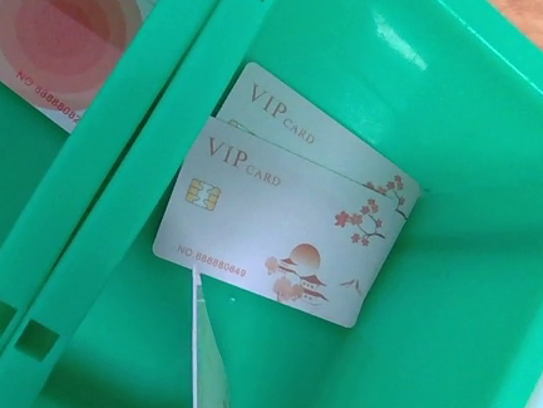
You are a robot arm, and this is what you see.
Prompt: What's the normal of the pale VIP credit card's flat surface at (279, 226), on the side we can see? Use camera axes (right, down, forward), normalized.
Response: (0.35, -0.04, -0.93)

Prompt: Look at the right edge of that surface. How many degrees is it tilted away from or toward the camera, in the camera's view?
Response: Away from the camera by 21 deg.

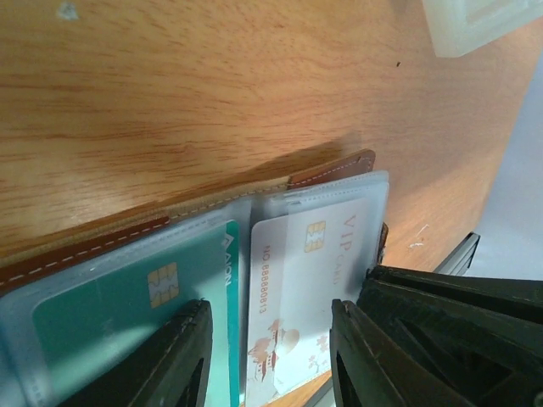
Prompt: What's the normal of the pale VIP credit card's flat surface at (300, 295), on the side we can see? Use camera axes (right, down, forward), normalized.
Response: (0.56, 0.35, -0.75)

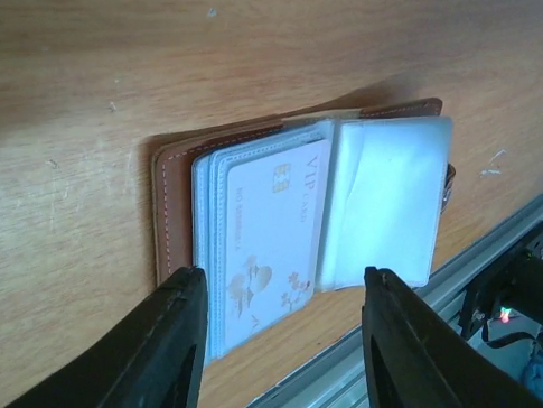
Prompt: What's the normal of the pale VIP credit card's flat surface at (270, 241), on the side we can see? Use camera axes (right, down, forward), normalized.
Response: (0.65, 0.40, -0.64)

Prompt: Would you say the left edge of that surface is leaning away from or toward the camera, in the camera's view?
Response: Toward the camera.

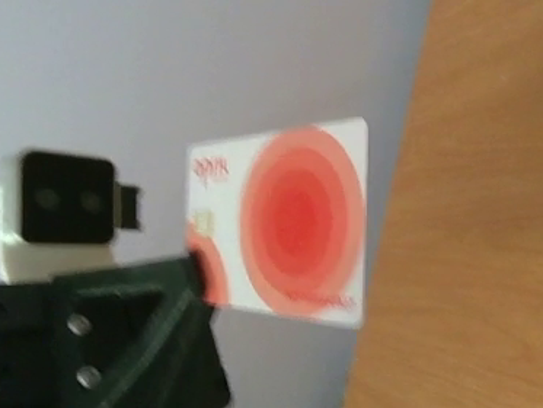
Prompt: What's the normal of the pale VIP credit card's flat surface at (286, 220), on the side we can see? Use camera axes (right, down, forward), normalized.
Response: (-0.79, -0.06, -0.61)

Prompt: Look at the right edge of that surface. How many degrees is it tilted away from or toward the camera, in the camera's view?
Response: Toward the camera by 51 deg.

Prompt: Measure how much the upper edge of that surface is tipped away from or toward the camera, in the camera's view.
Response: Away from the camera by 4 deg.

